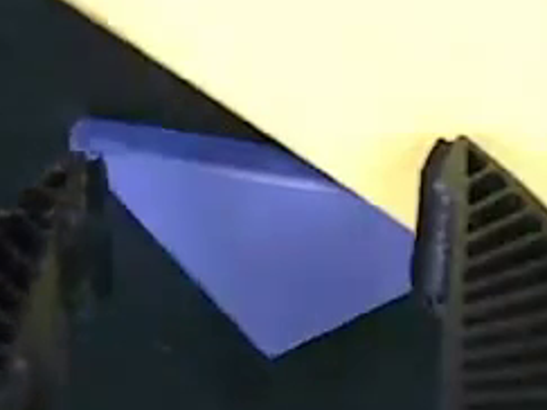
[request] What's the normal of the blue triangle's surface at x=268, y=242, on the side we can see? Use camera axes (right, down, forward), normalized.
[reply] (-0.05, 0.58, -0.82)
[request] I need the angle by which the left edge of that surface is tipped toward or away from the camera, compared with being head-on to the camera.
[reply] Away by 4°
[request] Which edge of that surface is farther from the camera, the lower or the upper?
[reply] Lower
